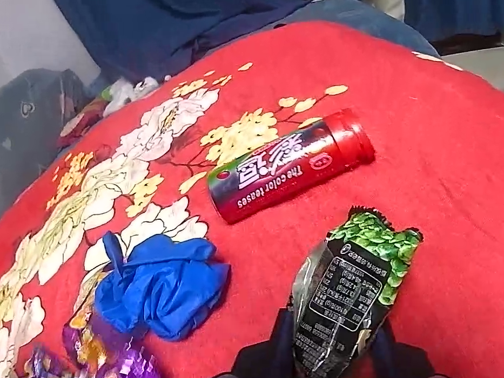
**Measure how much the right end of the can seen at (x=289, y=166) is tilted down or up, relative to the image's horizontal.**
26 deg up

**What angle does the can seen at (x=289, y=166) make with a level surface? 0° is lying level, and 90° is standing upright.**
2 deg

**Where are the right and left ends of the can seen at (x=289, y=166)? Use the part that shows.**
(x=366, y=130) and (x=214, y=205)

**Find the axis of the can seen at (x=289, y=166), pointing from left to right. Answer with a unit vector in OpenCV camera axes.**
x=0.88, y=-0.45, z=-0.15

